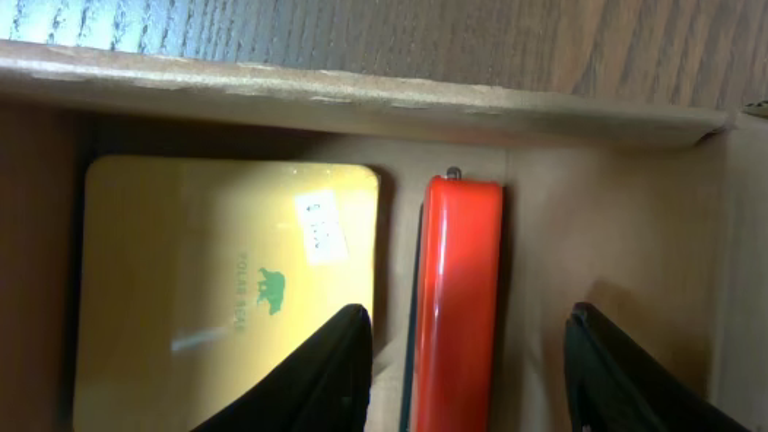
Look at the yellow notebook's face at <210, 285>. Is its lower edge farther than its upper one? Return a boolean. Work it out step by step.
Normal (right, down, forward): [0.07, 0.11, -0.99]
Result: True

